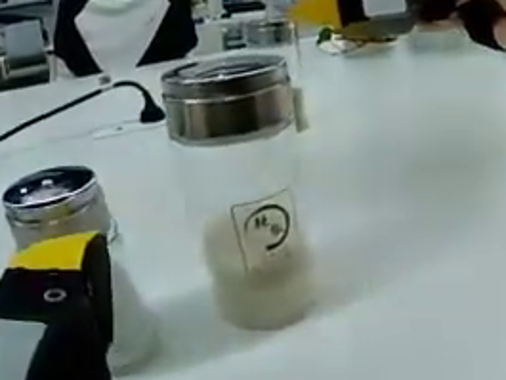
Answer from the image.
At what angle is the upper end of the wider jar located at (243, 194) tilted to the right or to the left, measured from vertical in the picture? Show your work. Ends: upper (220, 57); lower (275, 328)
Result: Left by 12°
